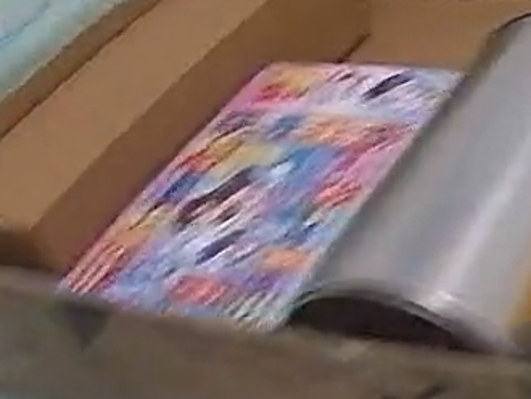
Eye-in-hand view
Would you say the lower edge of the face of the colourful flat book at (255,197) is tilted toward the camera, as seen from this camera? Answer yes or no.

yes

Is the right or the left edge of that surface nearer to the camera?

right

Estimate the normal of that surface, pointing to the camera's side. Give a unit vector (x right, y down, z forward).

x=-0.28, y=-0.80, z=-0.53

